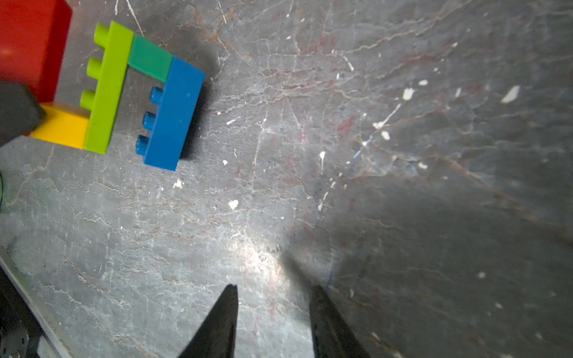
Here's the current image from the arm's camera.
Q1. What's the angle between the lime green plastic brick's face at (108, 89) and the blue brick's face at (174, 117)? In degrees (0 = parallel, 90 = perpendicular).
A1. 4°

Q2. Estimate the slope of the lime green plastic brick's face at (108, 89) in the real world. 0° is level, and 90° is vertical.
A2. 58°

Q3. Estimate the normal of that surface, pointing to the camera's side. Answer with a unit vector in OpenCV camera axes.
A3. [0.53, 0.34, -0.77]

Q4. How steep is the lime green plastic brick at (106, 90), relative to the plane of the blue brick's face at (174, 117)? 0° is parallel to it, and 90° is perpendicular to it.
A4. 2°

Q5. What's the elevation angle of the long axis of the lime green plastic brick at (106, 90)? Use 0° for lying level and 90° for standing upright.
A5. 3°

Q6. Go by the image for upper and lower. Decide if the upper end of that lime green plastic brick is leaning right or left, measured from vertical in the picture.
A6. Right

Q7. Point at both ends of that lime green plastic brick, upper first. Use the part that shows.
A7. (118, 23) and (95, 152)

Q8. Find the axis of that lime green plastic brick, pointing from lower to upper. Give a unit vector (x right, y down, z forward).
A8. [0.35, -0.93, -0.15]

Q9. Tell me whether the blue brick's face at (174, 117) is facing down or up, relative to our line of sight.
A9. Down

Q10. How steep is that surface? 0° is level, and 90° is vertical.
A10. 62°

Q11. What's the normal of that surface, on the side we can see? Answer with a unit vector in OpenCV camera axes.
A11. [0.57, 0.37, -0.73]

